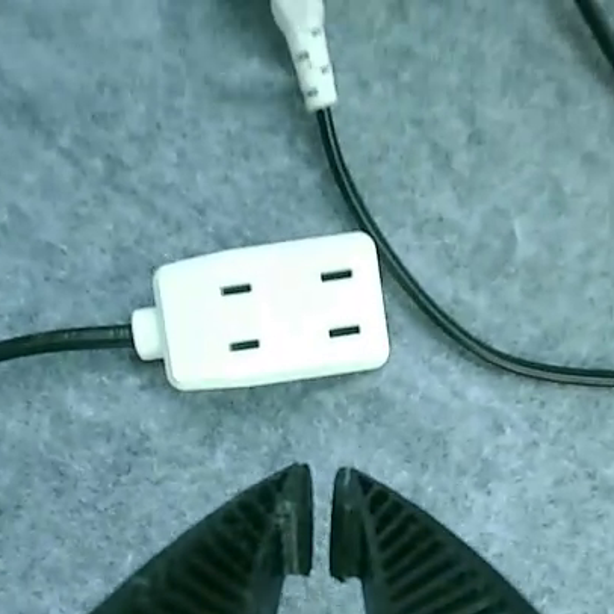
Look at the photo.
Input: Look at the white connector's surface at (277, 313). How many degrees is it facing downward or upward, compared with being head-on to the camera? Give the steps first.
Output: Normal (right, down, forward): [-0.08, 0.00, -1.00]
Result: 0 degrees.
